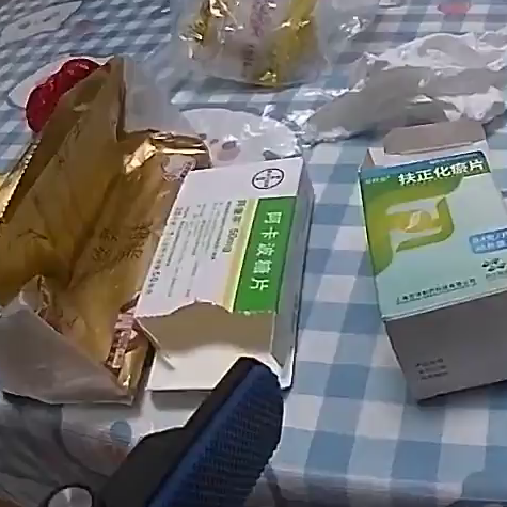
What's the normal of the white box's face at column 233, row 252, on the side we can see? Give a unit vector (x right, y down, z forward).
x=-0.27, y=-0.71, z=-0.65

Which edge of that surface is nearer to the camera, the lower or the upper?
the lower edge

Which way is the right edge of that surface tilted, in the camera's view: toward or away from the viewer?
toward the viewer

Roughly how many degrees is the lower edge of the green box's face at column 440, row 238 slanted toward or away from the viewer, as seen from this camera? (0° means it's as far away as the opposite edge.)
47° toward the viewer

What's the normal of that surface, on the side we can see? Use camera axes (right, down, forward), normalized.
x=-0.32, y=-0.71, z=-0.62

